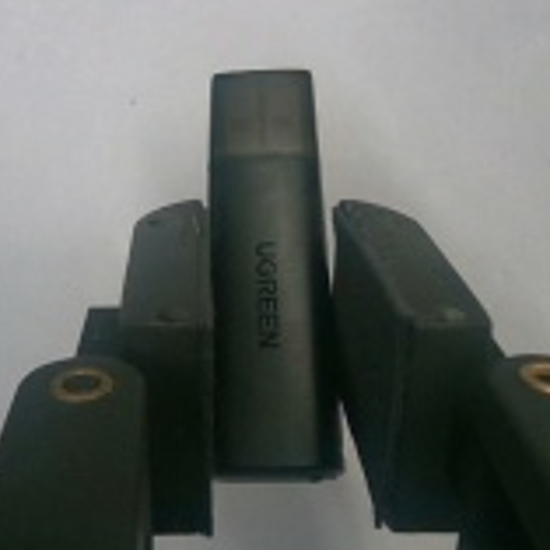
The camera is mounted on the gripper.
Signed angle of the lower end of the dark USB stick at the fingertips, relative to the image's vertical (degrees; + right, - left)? 5
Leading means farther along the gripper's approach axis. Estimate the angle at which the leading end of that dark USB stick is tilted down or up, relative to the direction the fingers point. Up by 46 degrees
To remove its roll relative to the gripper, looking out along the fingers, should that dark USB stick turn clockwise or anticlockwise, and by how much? Turn it clockwise by 4 degrees
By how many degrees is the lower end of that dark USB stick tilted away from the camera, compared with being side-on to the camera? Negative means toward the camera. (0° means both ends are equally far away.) -28
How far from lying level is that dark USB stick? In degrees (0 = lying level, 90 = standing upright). 3 degrees
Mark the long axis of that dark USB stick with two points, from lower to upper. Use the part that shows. <285, 476> and <251, 72>
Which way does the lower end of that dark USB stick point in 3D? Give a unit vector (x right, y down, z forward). (0.08, 0.89, -0.44)
